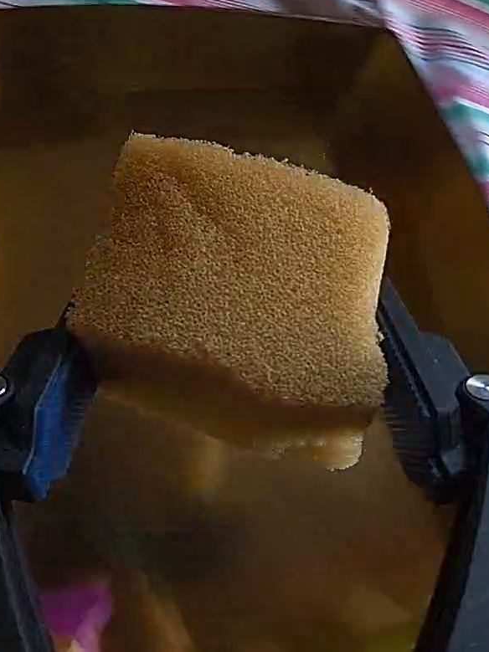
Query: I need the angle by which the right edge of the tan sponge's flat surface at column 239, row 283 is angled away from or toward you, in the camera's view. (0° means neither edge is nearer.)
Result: 2° away.
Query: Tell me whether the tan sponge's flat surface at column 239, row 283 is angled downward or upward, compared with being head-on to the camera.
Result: Up.
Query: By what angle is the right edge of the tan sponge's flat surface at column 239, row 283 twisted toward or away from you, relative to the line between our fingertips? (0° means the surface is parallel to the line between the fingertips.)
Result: 0°.
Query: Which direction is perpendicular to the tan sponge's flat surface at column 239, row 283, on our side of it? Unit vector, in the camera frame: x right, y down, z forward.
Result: [0.04, -0.32, -0.95]
